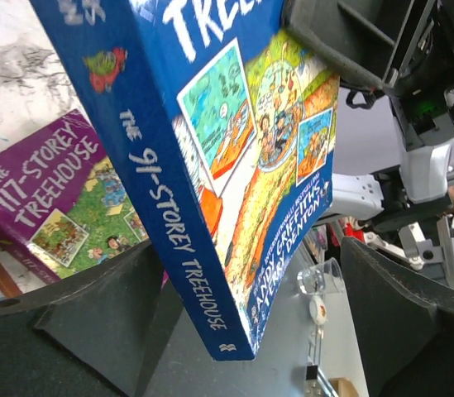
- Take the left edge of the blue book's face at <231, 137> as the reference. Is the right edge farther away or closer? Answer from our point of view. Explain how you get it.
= Normal (right, down, forward): (0.85, 0.16, -0.49)
Result: Farther away.
